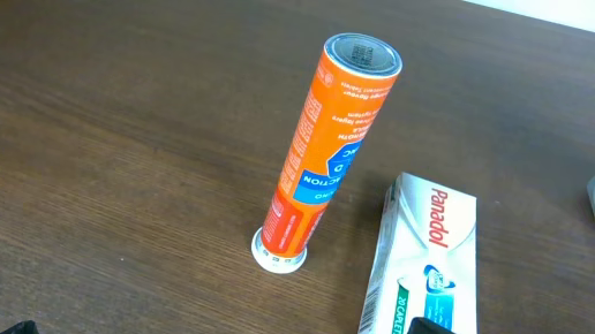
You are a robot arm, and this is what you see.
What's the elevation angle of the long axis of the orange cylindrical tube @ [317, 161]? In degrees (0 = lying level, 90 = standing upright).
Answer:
90°
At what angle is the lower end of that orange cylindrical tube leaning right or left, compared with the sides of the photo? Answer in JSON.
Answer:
{"direction": "left", "degrees": 24}
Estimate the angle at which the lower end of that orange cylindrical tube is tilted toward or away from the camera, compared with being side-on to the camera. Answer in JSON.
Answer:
{"direction": "away", "degrees": 49}
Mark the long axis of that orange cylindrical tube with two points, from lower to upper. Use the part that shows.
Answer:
[269, 270] and [371, 37]
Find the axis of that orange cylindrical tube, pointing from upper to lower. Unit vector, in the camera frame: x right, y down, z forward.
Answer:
x=-0.24, y=0.66, z=0.71
